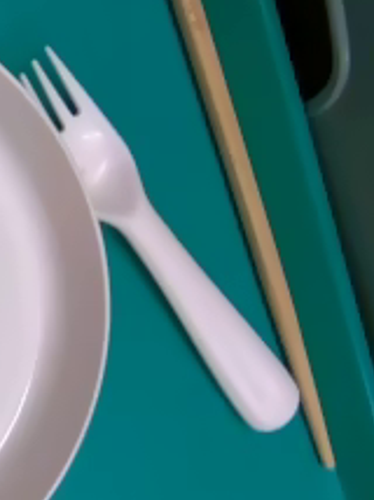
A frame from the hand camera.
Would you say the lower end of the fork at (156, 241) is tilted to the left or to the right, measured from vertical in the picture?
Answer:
Right.
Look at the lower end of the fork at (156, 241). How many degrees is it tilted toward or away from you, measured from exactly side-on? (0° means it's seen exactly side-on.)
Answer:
25 deg away.
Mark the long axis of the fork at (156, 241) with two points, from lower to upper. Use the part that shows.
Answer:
(281, 426) and (32, 60)
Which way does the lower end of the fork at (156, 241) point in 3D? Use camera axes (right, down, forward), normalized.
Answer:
(0.49, 0.76, 0.42)
